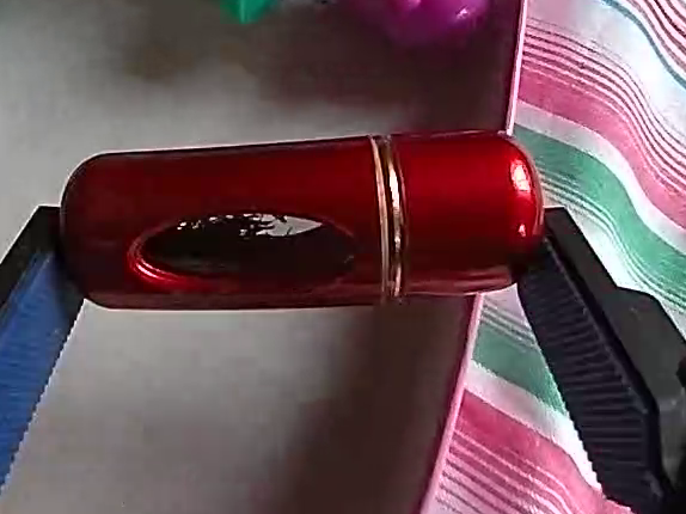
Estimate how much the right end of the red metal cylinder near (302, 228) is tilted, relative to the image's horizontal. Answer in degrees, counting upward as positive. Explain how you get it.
Ends: right (541, 202); left (60, 238)
Result: 4

